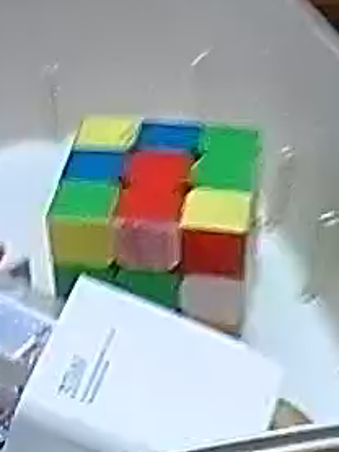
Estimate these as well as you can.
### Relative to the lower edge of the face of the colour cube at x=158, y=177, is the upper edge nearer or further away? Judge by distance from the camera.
Further away

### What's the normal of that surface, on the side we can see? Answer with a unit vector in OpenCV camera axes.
(-0.01, -0.77, -0.64)

